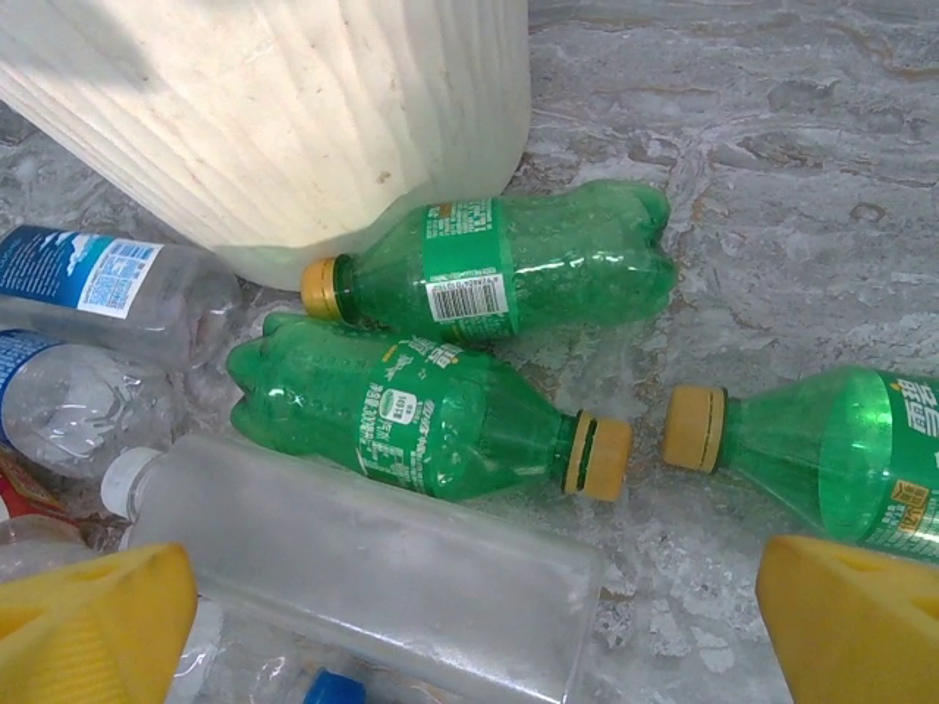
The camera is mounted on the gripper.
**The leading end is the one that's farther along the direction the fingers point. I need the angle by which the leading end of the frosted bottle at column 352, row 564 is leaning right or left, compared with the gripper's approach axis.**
68 deg left.

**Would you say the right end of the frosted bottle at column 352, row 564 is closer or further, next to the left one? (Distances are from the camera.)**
Closer.

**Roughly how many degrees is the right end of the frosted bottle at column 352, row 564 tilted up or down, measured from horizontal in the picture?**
23 deg down.

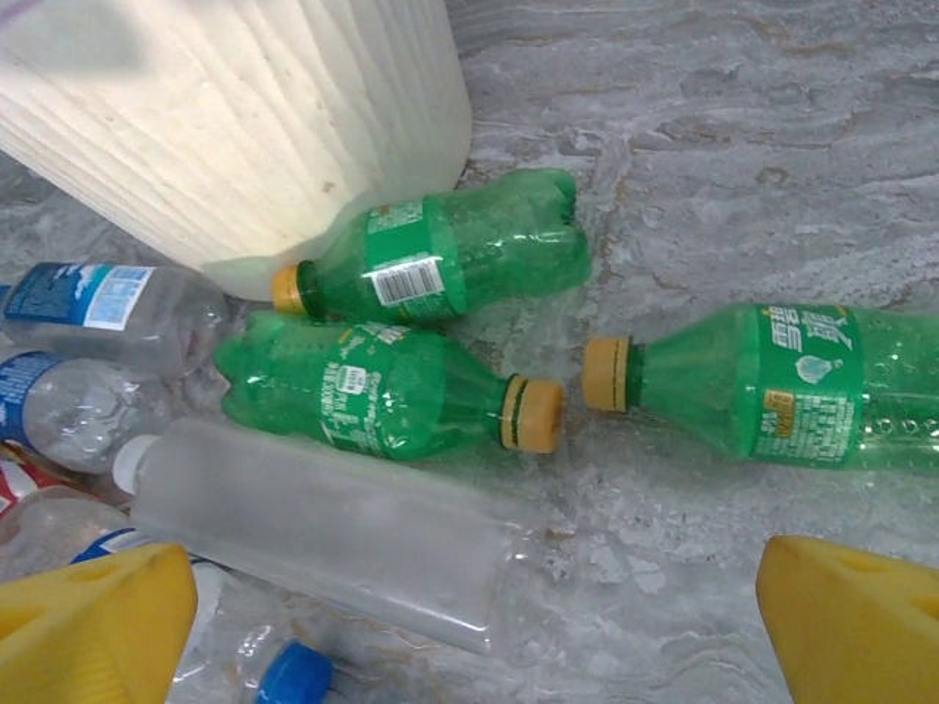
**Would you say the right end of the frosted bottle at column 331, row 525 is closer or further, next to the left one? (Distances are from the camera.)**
Closer.

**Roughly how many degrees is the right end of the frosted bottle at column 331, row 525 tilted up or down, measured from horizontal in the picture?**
17 deg down.

